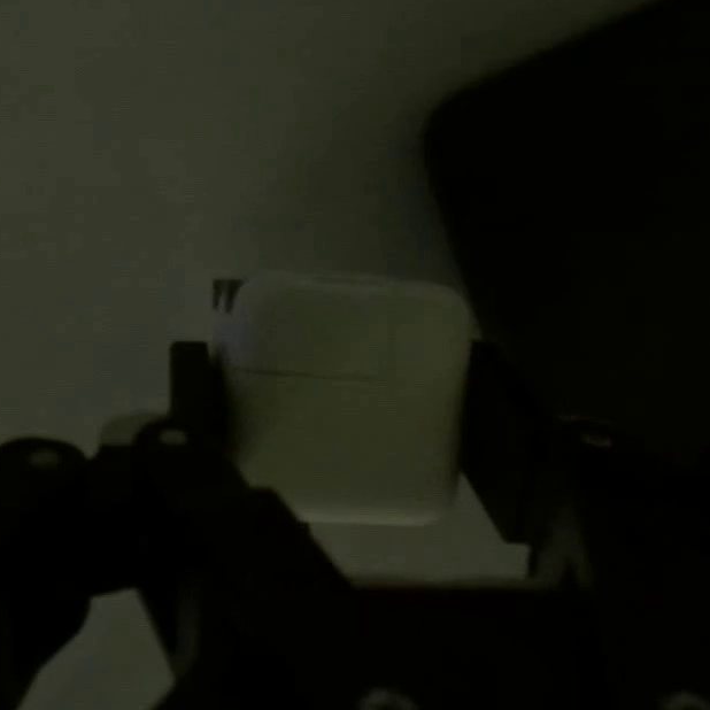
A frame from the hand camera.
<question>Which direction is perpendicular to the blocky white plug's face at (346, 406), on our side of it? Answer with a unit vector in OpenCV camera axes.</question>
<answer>x=0.21, y=0.13, z=-0.97</answer>
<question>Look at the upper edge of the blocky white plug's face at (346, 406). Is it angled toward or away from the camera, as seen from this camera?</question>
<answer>Toward the camera.</answer>
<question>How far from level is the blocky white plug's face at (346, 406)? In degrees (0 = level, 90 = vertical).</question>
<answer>15°.</answer>
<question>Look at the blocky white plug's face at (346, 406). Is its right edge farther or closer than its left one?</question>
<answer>Farther.</answer>
